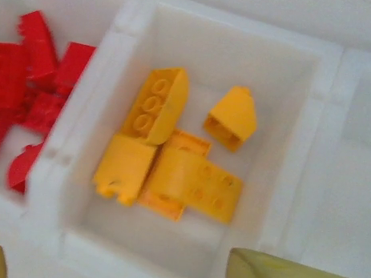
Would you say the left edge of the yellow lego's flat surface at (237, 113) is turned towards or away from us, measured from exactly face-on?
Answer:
Towards us.
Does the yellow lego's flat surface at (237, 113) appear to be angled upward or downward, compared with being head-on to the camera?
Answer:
Upward.
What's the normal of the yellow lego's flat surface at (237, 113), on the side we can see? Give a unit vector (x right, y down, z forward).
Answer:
(0.13, -0.33, -0.94)
